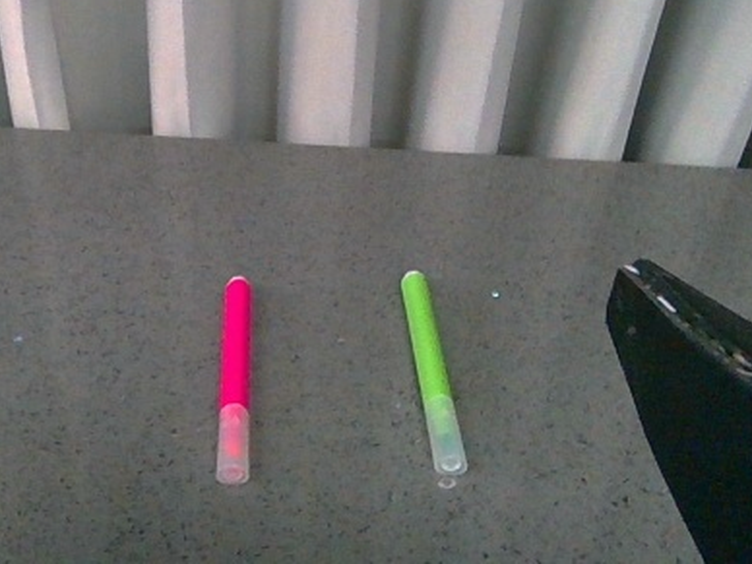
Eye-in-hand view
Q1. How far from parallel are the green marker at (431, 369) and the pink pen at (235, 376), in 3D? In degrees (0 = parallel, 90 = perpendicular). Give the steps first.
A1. Ends: upper (411, 272); lower (452, 475)
Axis, lower to upper (right, down, forward): [-0.09, -0.69, 0.72]
Other ends: upper (240, 276); lower (231, 484)
Other axis, lower to upper: [-0.10, -0.68, 0.72]
Result: 1 degree

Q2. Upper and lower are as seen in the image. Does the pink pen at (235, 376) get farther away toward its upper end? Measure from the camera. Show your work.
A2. Ends: upper (240, 276); lower (231, 484)
Axis, lower to upper (right, down, forward): [-0.10, -0.68, 0.72]
Result: yes

